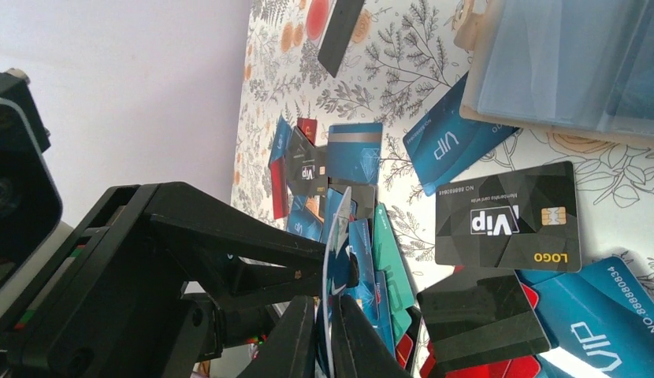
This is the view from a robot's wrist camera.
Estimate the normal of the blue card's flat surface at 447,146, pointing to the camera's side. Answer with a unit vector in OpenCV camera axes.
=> (-0.86, -0.02, -0.51)
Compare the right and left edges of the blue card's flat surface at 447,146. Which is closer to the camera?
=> The right edge.
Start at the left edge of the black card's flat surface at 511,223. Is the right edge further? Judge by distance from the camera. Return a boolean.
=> False
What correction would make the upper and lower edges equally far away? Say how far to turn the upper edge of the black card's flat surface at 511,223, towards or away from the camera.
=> Turn it 5° towards the camera.
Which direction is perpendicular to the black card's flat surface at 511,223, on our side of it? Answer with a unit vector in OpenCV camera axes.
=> (-0.86, -0.14, -0.49)
